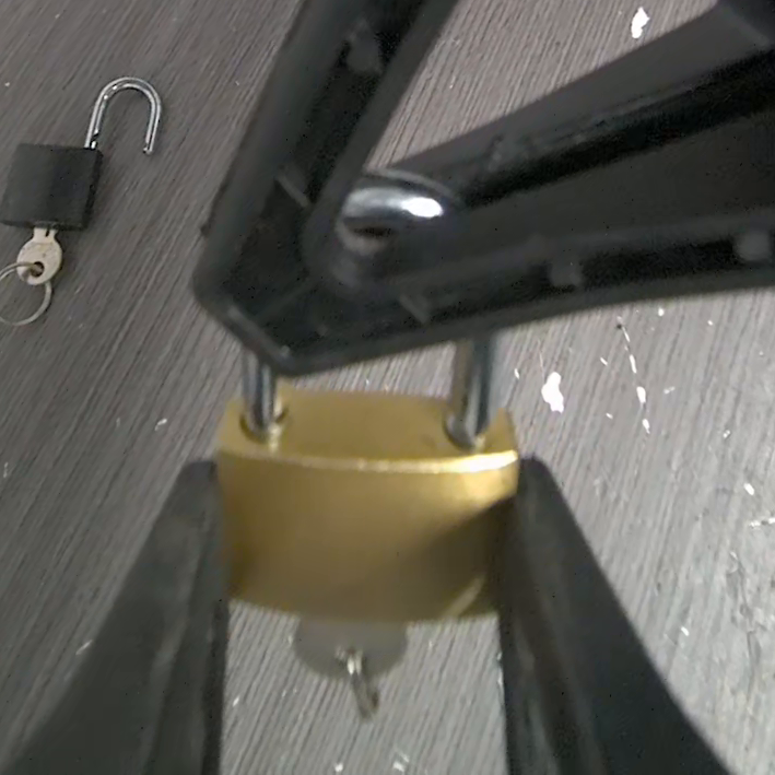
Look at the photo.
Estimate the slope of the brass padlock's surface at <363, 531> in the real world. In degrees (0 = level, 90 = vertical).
43 degrees.

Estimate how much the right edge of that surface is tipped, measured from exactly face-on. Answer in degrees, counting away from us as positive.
-3

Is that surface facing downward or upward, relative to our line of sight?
Downward.

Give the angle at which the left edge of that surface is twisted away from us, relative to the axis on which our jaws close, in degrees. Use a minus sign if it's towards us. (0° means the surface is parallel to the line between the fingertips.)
3

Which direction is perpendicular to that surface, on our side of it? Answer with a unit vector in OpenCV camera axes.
[-0.01, 0.64, -0.77]

